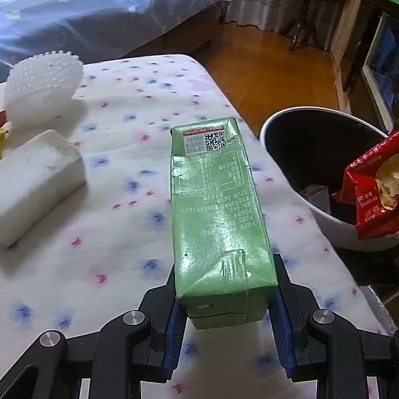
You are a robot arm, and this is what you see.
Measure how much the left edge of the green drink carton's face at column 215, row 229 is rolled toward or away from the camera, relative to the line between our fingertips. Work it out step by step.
Normal (right, down, forward): [-0.13, -0.63, -0.77]
Line between the fingertips: [1.00, 0.01, -0.09]
Result: Away from the camera by 4°

